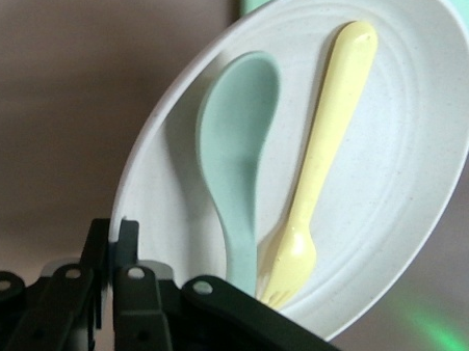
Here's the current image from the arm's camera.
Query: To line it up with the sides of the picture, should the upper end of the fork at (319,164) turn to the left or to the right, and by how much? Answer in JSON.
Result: {"turn": "left", "degrees": 16}
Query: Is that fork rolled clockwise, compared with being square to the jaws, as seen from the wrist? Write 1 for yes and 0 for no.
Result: 1
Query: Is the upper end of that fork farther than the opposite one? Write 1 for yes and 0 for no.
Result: 0
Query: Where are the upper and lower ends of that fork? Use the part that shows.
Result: (359,20) and (277,309)
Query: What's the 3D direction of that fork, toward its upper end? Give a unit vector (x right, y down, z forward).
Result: [0.24, -0.92, -0.30]
